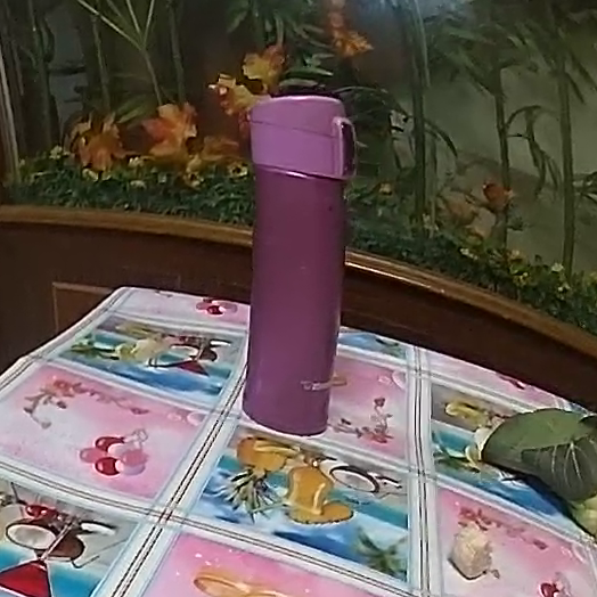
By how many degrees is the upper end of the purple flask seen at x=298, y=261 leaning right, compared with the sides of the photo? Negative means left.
1
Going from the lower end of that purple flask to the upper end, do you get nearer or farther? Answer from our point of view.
nearer
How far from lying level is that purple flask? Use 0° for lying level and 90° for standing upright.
86°
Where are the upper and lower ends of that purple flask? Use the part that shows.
x=292, y=90 and x=284, y=434
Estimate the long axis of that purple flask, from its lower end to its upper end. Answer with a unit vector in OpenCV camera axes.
[0.12, -0.96, -0.25]
